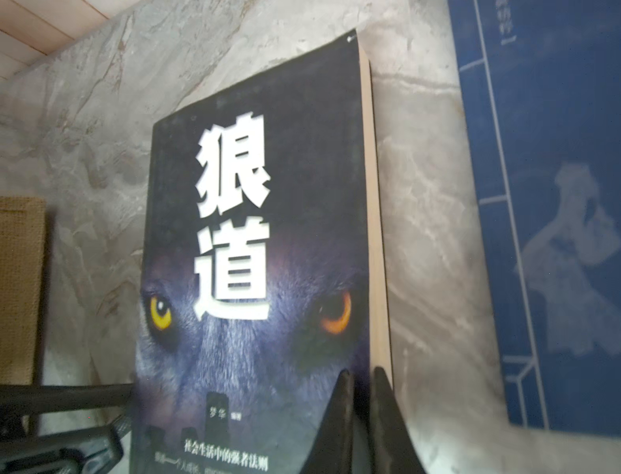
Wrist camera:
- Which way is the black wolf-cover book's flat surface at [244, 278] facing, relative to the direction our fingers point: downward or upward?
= Up
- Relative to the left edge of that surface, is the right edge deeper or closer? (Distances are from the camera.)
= Closer
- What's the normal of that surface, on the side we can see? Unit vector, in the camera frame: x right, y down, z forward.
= (-0.57, -0.11, -0.82)
